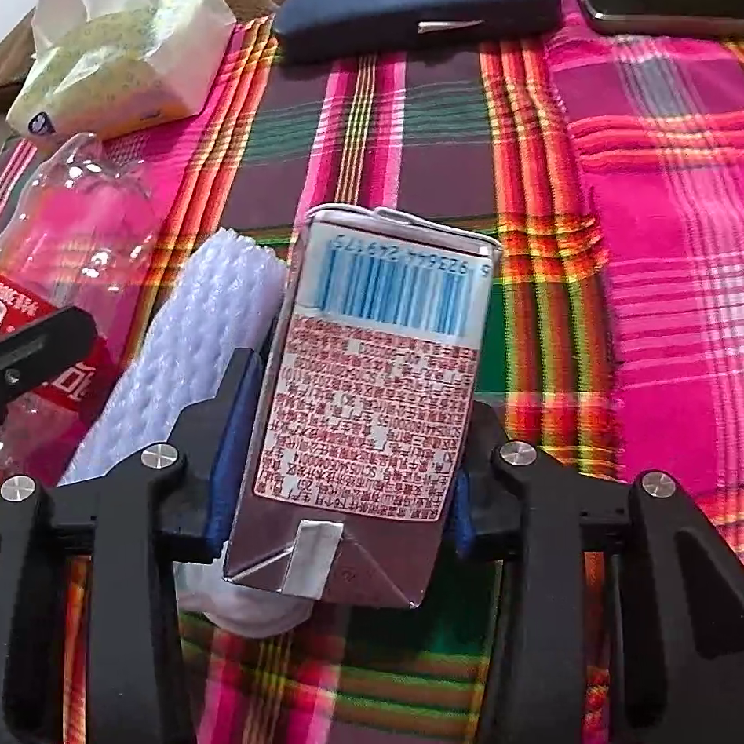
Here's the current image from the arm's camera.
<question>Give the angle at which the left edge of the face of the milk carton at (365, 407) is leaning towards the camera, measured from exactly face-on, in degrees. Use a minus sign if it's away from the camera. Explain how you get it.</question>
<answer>Normal (right, down, forward): (0.06, 0.04, -1.00)
Result: 3</answer>
